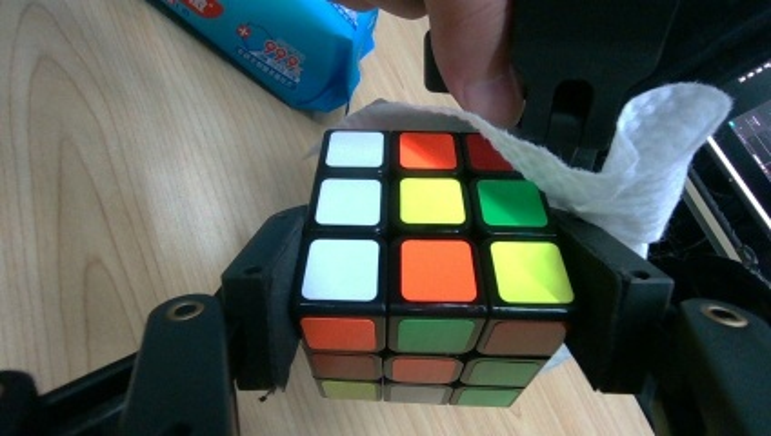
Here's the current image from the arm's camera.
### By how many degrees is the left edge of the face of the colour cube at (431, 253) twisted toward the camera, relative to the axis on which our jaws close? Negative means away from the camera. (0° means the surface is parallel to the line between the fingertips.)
0

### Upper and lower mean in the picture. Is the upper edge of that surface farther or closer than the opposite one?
Farther.

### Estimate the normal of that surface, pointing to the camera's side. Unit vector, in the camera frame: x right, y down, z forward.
x=0.01, y=-0.61, z=-0.79

